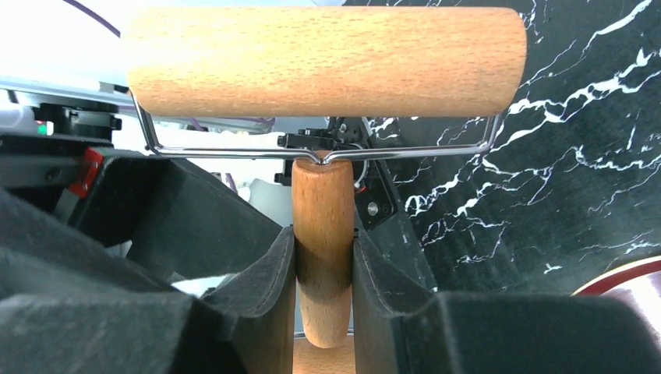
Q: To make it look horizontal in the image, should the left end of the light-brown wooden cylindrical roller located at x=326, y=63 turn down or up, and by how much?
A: Turn it down by 1°
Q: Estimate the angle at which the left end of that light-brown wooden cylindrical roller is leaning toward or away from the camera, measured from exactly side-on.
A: Away by 1°
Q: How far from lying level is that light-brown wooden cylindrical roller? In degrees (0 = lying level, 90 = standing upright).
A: 55°
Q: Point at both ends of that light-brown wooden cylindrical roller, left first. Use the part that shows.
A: x=124, y=58 and x=523, y=69
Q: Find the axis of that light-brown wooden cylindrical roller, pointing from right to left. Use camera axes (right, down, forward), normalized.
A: x=-1.00, y=-0.02, z=-0.01
